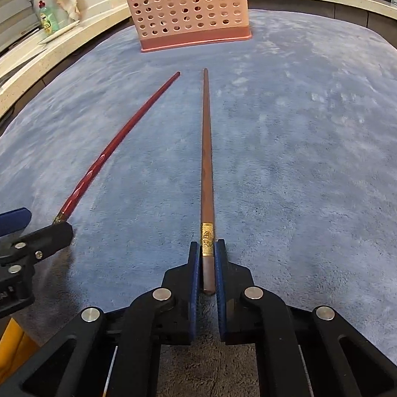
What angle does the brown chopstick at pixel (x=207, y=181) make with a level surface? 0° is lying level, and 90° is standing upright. 1°.
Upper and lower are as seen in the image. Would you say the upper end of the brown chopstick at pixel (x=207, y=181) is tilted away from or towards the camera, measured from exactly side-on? Away from the camera.
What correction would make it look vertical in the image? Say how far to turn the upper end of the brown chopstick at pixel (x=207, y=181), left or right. Turn it 1° right.
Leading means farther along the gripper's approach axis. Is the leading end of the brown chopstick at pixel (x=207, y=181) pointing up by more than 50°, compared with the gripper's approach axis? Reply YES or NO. NO
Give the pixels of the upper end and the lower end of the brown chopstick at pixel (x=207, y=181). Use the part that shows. (x=206, y=68) and (x=208, y=294)
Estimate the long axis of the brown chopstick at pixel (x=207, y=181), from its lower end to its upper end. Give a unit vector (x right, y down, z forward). x=0.01, y=-0.83, z=0.56
